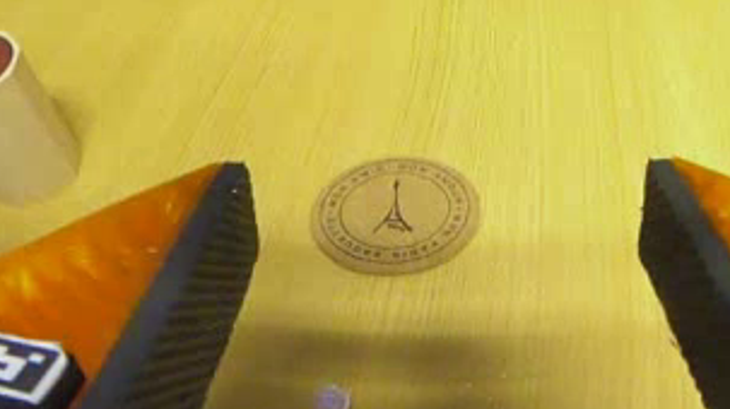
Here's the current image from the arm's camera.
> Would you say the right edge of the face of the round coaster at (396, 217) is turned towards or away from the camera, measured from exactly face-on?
Towards the camera.
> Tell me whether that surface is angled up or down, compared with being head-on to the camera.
Up.
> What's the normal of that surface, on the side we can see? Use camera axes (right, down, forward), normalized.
[-0.19, -0.58, -0.79]
